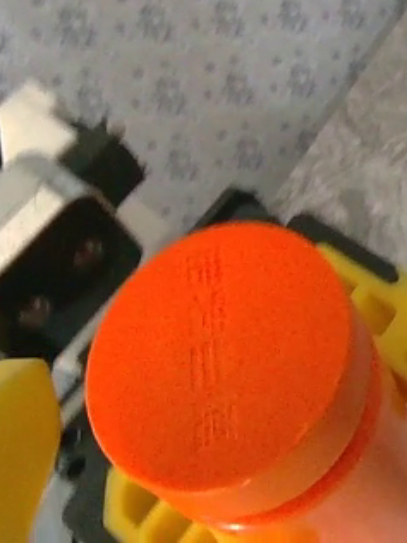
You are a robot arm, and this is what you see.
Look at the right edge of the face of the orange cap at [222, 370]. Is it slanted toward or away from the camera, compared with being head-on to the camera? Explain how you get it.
Normal (right, down, forward): x=-0.37, y=-0.48, z=-0.79
Result: toward the camera

